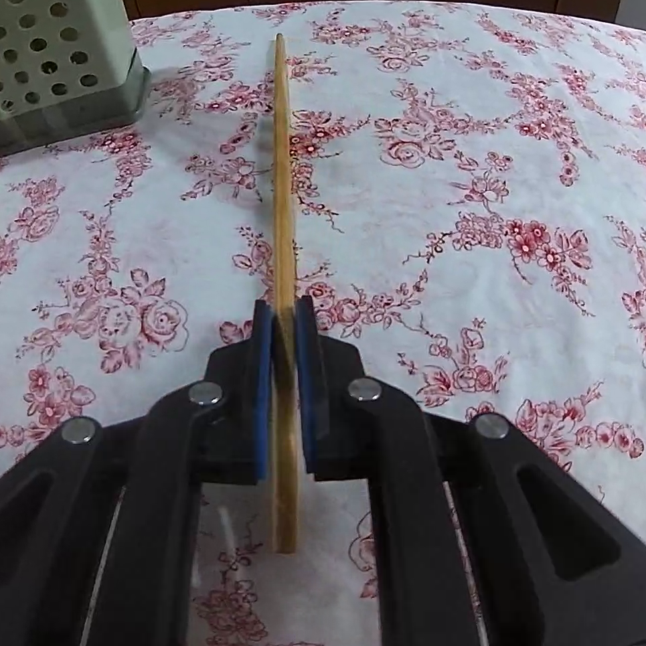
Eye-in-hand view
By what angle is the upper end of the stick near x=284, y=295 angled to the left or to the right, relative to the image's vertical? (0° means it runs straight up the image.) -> 1 deg left
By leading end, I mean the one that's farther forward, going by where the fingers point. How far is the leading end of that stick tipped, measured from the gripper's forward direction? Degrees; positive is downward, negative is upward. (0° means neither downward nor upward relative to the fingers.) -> -36
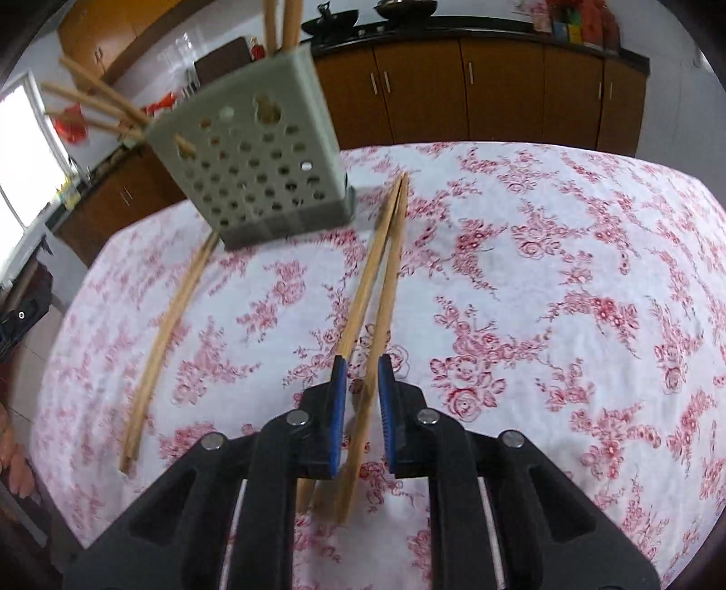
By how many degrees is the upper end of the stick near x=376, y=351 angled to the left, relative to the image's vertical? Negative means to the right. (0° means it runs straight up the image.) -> -11
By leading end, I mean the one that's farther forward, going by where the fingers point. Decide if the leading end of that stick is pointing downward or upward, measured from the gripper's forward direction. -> up
